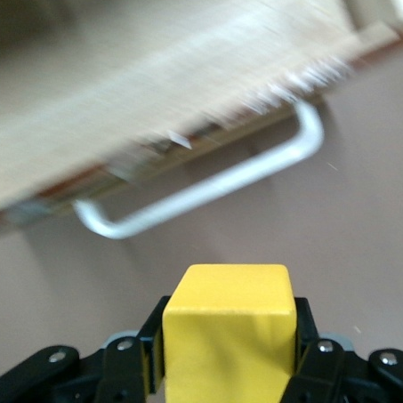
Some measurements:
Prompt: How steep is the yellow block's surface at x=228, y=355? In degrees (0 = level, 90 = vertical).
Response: 3°

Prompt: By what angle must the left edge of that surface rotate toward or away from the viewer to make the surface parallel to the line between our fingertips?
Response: Turn it 1° away from the viewer

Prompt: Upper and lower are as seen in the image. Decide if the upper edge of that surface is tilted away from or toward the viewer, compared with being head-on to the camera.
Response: Toward the viewer

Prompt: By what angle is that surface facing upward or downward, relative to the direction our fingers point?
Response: 2° upward

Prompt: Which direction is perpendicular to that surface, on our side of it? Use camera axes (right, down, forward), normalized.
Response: x=-0.14, y=0.11, z=-0.98

